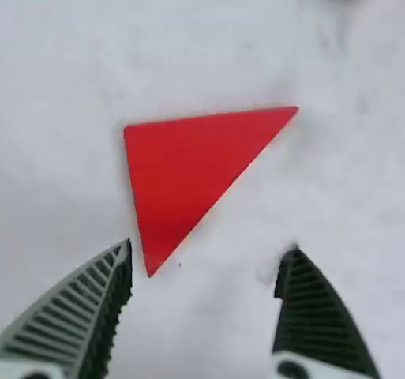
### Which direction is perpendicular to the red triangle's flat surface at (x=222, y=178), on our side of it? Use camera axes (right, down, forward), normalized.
[0.11, 0.36, -0.93]

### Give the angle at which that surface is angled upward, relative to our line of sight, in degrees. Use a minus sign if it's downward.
-19

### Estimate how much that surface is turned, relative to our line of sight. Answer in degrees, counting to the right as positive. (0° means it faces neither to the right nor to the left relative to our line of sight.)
10

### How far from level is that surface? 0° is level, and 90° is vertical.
5 degrees

